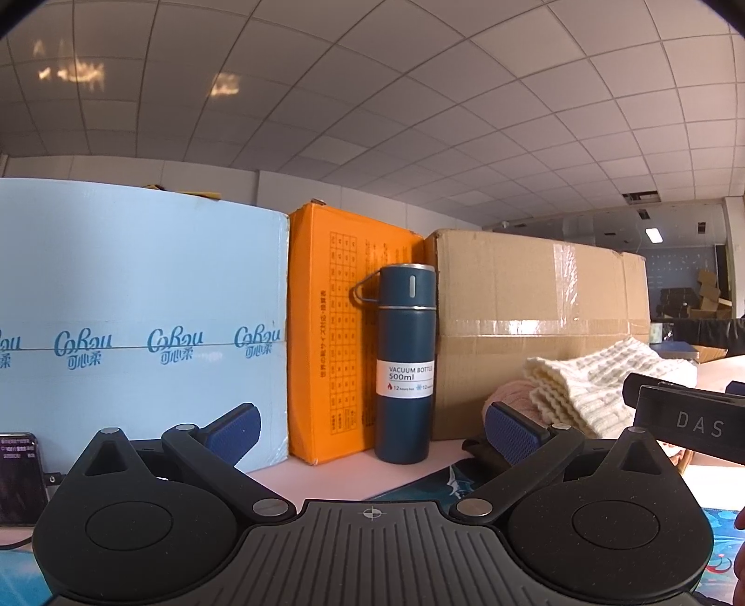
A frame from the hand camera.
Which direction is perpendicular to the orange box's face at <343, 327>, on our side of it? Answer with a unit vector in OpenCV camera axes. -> [0.70, -0.05, -0.71]
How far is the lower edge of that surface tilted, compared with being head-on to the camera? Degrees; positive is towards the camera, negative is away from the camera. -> 0
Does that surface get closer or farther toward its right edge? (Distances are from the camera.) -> farther
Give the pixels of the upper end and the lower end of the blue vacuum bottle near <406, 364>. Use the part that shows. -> <405, 264> and <405, 464>
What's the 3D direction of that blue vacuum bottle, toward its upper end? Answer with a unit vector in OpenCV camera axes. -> [-0.01, -1.00, 0.05]
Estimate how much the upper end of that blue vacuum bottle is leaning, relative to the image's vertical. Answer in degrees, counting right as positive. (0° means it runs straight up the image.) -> 0
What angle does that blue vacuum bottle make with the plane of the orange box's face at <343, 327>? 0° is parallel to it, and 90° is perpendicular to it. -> 0°
